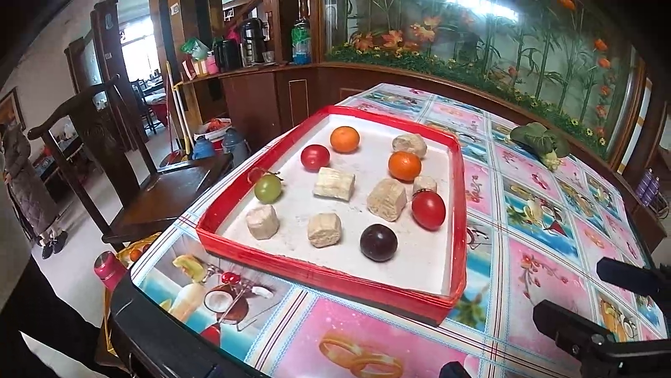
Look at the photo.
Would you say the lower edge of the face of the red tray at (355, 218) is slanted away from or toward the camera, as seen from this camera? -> Toward the camera.
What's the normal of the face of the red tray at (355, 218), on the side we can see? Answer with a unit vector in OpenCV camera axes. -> (0.02, -0.81, -0.58)
